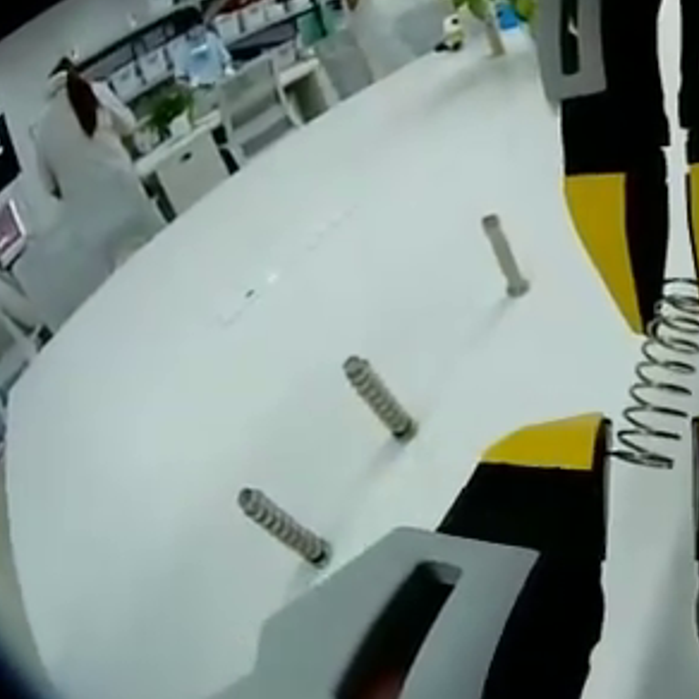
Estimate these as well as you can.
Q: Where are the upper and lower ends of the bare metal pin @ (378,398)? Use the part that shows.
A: (348,358) and (411,436)
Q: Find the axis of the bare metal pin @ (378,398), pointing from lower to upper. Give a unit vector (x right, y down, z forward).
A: (-0.50, -0.69, -0.52)
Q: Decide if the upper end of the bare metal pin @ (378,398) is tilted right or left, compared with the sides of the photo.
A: left
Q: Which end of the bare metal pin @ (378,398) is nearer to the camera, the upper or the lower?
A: upper
